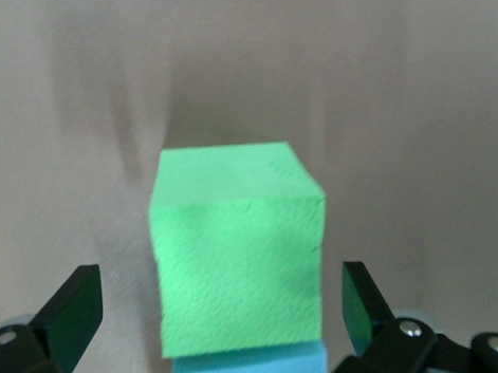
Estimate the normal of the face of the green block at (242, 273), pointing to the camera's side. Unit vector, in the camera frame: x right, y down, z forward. (0.13, 0.33, -0.94)
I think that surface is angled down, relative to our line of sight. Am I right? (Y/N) Y
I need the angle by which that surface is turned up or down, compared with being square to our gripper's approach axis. 4° down.
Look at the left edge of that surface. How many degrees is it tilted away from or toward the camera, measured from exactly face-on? 7° toward the camera.
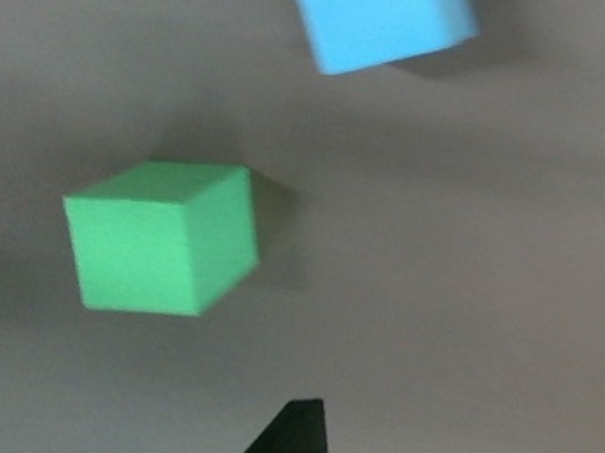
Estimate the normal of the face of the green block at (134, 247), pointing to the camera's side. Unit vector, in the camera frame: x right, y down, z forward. (-0.39, 0.33, -0.86)
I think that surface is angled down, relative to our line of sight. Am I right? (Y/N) Y
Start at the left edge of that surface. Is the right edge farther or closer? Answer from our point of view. Closer.
